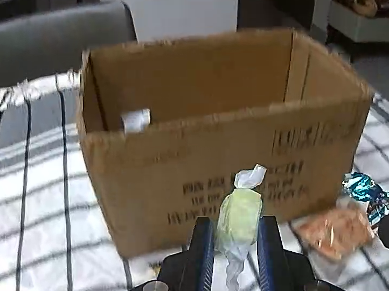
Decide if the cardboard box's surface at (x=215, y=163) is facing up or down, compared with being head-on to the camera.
Down.
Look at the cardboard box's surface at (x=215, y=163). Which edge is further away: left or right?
The right edge.
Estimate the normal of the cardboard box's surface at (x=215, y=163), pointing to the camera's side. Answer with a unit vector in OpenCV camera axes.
[0.23, 0.64, -0.74]
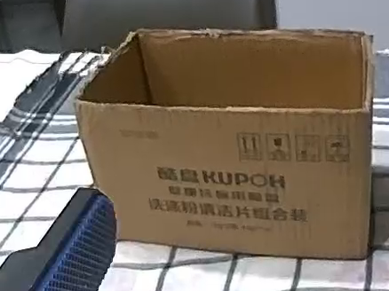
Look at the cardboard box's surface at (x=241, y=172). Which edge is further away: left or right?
The left edge.
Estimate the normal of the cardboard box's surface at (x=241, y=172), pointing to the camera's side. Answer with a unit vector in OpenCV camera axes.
[-0.28, 0.58, -0.77]
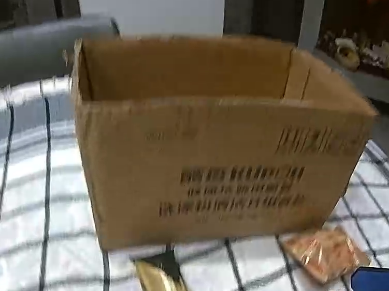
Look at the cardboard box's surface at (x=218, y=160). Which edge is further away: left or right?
The right edge.
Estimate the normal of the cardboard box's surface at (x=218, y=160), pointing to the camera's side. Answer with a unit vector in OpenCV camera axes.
[0.23, 0.60, -0.77]
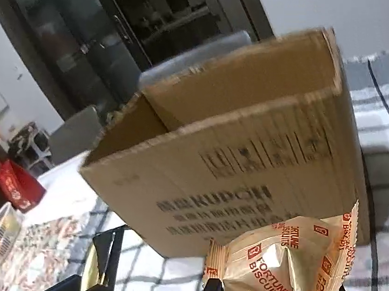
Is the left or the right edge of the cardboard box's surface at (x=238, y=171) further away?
The left edge.
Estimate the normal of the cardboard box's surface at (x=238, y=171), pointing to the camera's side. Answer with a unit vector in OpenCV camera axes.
[-0.31, 0.63, -0.71]
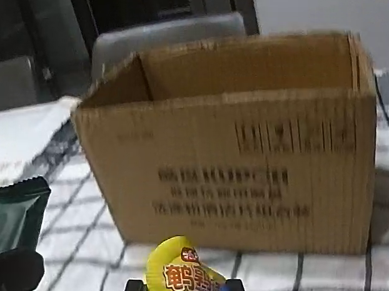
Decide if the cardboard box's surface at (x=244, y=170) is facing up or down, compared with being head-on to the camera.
Down.
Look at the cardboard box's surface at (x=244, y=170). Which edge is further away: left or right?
The left edge.
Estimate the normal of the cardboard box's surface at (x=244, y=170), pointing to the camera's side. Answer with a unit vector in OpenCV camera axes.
[-0.28, 0.55, -0.79]
